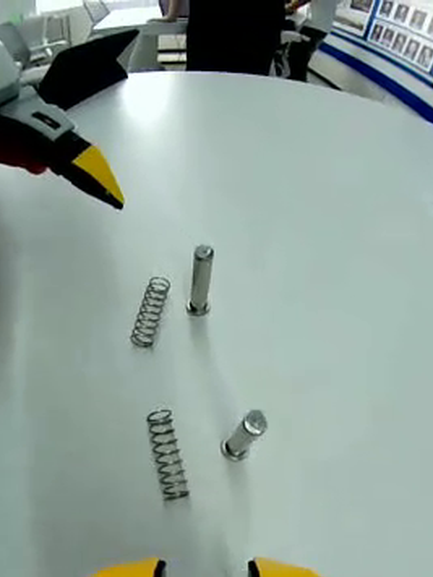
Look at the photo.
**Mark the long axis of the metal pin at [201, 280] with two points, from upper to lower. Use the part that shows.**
[204, 245] and [197, 315]

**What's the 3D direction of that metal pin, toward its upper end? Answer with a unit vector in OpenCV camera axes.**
(0.10, -0.62, -0.78)

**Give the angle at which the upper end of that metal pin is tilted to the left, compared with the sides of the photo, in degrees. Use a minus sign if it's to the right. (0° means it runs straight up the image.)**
-6

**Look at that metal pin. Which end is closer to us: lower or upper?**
Upper.

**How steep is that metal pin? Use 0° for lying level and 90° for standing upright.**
89°.

